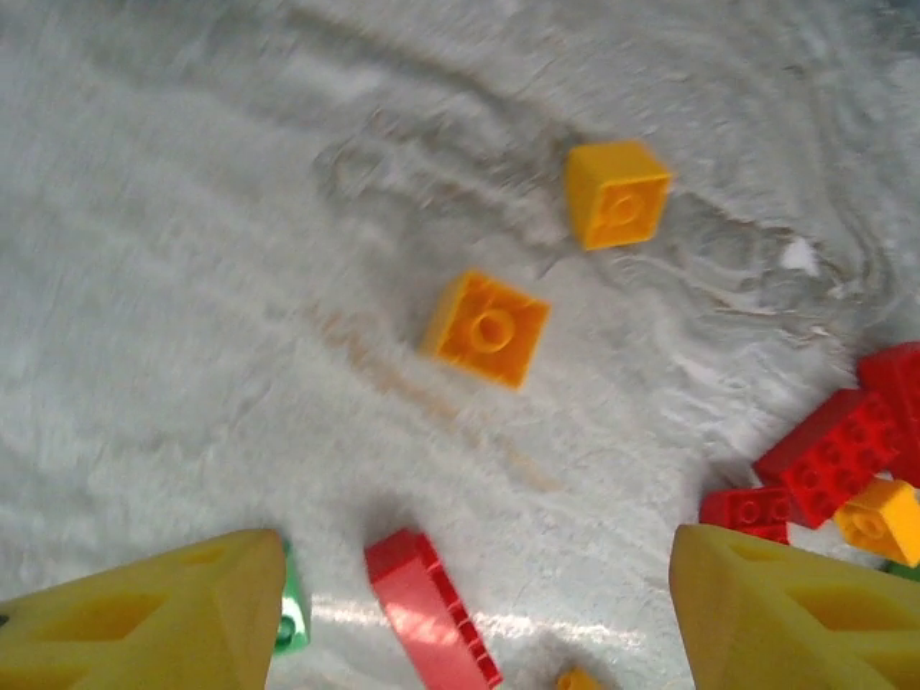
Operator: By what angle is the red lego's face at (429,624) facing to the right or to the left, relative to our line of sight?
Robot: Right by 7°
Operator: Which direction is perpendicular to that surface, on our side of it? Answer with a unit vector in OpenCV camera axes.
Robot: (0.15, 0.07, -0.99)
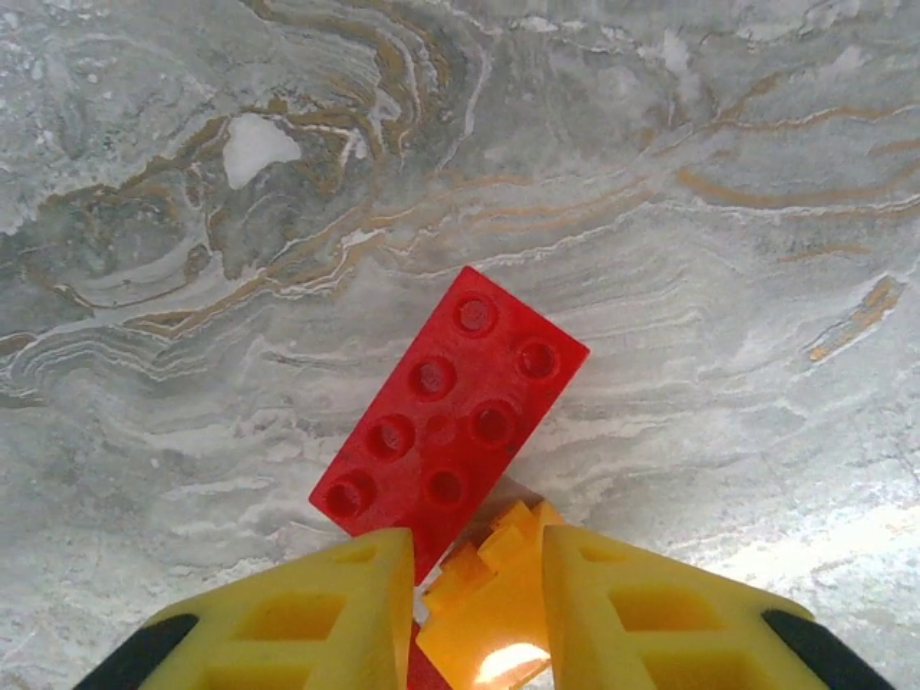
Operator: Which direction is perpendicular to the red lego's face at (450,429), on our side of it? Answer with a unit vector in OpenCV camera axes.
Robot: (-0.14, -0.02, -0.99)
